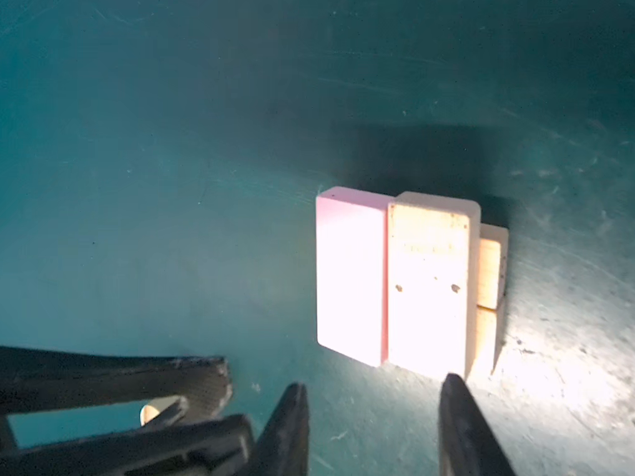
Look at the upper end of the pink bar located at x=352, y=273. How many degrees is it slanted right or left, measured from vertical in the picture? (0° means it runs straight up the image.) right by 2°
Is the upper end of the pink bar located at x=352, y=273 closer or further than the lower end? closer
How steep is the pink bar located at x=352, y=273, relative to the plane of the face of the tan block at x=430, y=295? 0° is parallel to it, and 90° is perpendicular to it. 0°
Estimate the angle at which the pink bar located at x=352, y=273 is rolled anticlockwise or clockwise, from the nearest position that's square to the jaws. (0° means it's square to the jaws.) clockwise by 2°
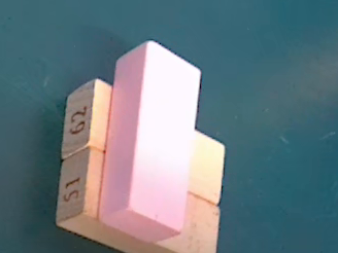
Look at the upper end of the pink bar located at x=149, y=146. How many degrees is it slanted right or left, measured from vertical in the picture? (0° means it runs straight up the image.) right by 5°
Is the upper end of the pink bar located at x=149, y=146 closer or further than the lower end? further
